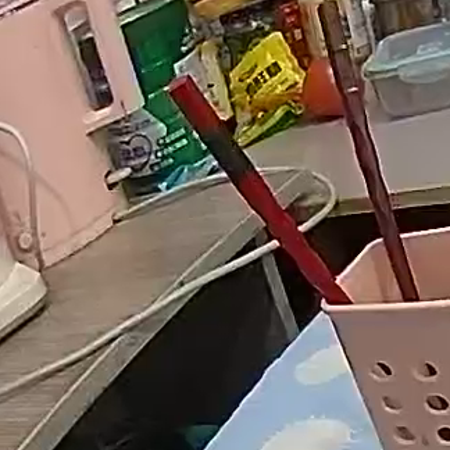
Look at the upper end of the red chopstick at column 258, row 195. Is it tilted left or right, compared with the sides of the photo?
Left.
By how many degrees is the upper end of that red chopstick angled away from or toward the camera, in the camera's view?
23 degrees toward.
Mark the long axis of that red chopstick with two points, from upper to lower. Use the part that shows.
column 176, row 80 and column 344, row 308
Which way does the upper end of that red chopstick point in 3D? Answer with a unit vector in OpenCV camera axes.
x=-0.60, y=-0.71, z=-0.38
